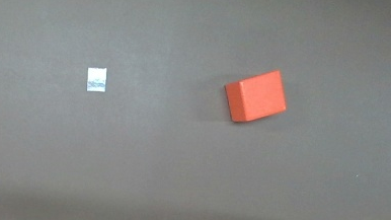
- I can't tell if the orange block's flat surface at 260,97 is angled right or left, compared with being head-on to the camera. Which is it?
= Right.
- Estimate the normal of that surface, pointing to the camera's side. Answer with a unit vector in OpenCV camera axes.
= (0.28, 0.02, -0.96)
